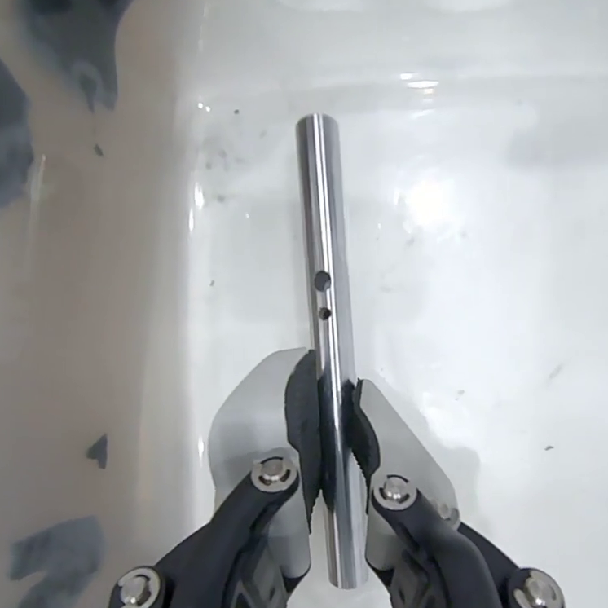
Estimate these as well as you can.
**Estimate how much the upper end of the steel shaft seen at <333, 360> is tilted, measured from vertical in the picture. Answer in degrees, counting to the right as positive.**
-4

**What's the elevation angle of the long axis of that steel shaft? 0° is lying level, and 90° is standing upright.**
0 degrees

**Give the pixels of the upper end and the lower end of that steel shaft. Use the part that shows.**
<317, 113> and <348, 588>

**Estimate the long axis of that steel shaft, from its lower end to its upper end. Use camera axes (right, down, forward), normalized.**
(-0.06, -0.99, 0.14)

